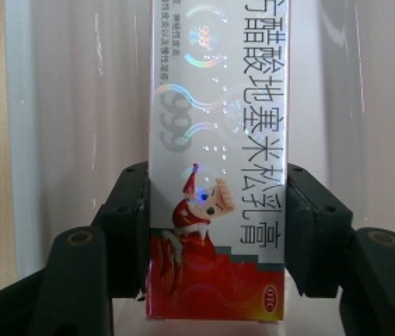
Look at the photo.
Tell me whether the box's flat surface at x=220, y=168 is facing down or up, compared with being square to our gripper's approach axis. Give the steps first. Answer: Normal (right, down, forward): (-0.01, -0.01, -1.00)
Fingers: (-0.04, -0.31, 0.95)
Result: up
